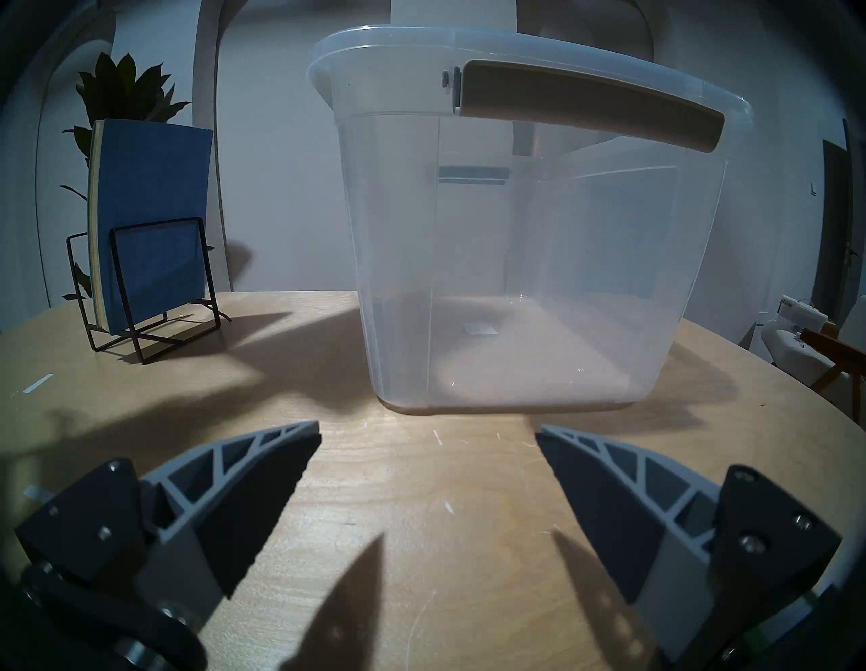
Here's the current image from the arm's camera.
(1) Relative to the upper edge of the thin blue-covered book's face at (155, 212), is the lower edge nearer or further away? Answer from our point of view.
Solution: Further away.
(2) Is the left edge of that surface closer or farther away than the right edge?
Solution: Closer.
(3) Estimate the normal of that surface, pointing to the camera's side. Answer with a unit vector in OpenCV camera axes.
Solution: x=0.95, y=0.29, z=-0.07
